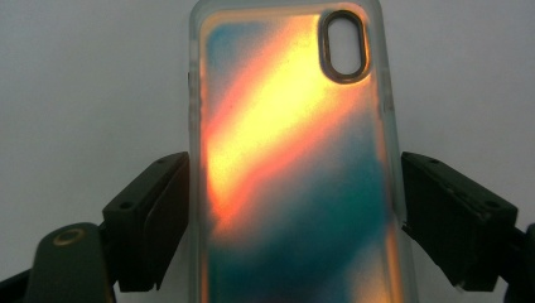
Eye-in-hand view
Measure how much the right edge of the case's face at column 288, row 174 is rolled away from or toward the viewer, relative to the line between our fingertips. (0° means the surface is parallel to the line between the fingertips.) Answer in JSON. {"direction": "toward", "degrees": 1}
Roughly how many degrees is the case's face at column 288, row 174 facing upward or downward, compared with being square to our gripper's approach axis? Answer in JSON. {"direction": "up", "degrees": 25}
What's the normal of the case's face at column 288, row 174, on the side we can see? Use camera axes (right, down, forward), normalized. [-0.03, -0.13, -0.99]
